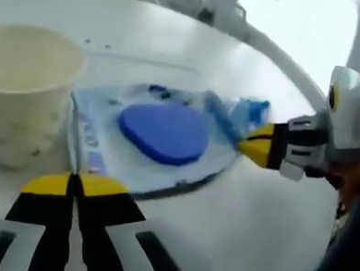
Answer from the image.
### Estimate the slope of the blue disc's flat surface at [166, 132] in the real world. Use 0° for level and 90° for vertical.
1°

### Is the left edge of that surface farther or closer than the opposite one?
closer

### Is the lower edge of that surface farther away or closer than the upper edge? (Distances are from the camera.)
closer

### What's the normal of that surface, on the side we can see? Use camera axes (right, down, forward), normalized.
(0.51, -0.63, -0.58)

